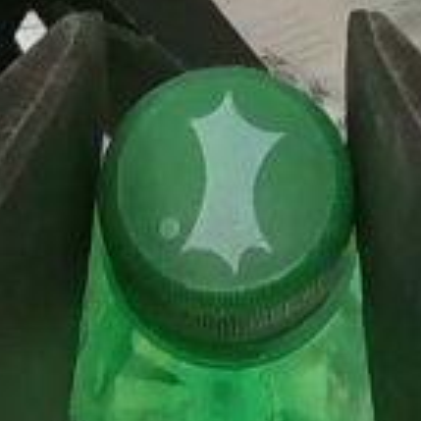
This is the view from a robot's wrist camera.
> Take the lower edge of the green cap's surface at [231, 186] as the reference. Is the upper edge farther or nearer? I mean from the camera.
Farther.
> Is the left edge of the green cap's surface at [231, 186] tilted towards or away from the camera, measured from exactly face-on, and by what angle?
1° away.
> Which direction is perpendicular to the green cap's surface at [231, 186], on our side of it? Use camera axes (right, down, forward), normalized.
x=-0.03, y=-0.22, z=-0.97
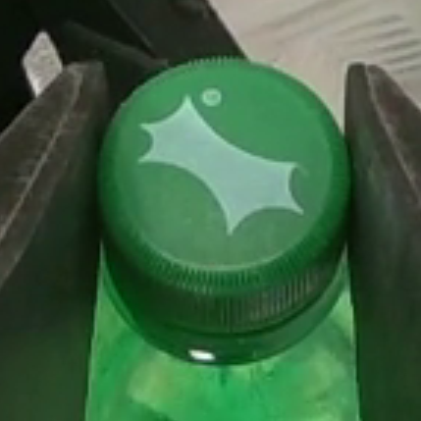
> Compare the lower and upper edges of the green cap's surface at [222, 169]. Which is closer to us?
Lower.
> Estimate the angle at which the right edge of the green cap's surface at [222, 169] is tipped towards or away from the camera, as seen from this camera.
3° towards.
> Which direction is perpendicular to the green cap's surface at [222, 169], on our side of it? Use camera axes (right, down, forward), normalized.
x=-0.06, y=-0.36, z=-0.93
